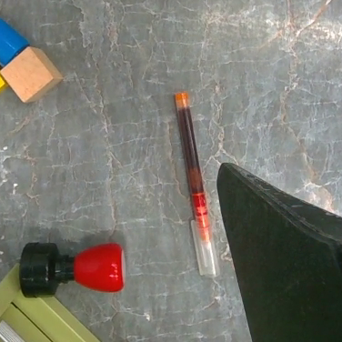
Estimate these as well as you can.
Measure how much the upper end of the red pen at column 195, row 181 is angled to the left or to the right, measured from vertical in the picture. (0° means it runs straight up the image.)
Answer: Left by 9°.
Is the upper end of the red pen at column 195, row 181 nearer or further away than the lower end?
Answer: Nearer.
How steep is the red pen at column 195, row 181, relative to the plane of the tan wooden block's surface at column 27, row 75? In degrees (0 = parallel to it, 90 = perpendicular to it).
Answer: 3°.
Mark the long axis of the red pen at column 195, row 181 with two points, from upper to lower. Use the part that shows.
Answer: column 180, row 92 and column 210, row 277
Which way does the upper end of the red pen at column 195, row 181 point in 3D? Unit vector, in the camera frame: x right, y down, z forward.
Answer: x=-0.15, y=-0.97, z=-0.17
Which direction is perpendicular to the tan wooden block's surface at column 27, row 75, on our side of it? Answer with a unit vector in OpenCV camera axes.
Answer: x=0.03, y=0.22, z=-0.98
